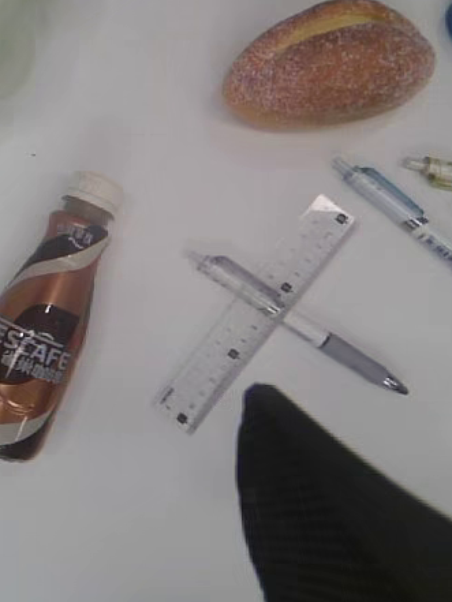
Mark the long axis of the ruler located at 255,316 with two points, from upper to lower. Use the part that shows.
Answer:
342,208 and 172,421
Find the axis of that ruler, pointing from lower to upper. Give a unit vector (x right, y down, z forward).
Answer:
x=0.61, y=-0.79, z=0.05
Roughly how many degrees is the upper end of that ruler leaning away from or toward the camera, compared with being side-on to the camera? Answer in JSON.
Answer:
{"direction": "away", "degrees": 3}
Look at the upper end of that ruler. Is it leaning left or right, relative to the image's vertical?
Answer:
right
